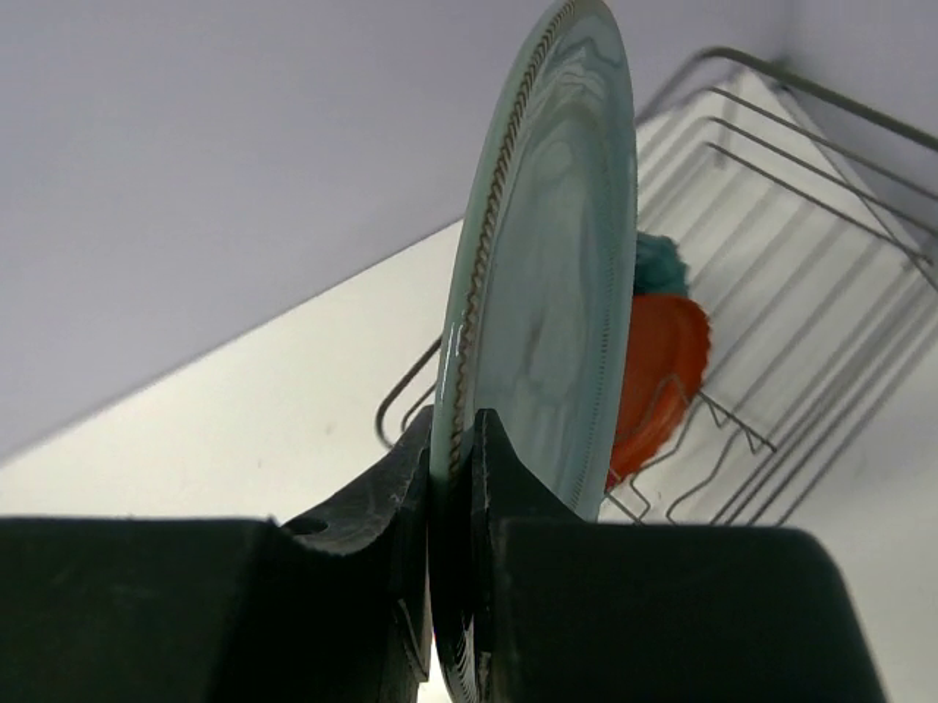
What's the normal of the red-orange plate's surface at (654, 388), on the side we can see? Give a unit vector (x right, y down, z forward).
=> [0.38, 0.45, -0.81]
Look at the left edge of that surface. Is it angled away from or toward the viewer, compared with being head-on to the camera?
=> toward
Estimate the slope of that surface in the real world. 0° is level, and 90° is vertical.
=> 60°
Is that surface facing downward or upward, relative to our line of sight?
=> down
